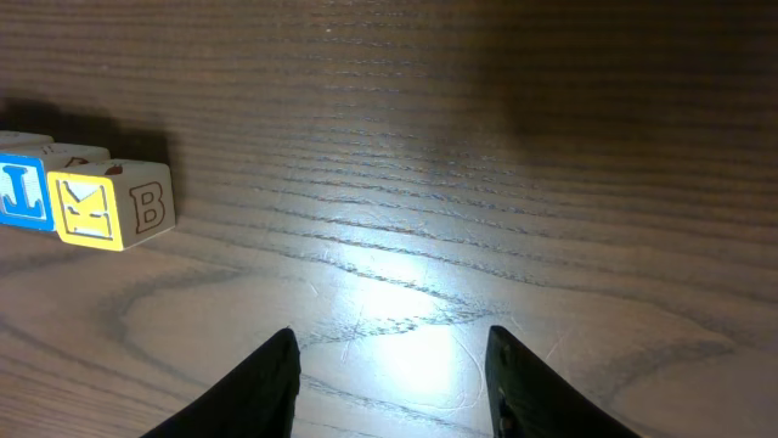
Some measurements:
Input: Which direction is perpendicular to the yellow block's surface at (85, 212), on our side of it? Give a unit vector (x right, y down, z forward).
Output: (-0.18, 0.33, -0.93)
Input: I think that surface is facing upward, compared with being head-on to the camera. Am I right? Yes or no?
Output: no
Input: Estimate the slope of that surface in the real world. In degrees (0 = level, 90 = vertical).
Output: 3°
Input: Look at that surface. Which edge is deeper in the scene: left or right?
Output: the left edge
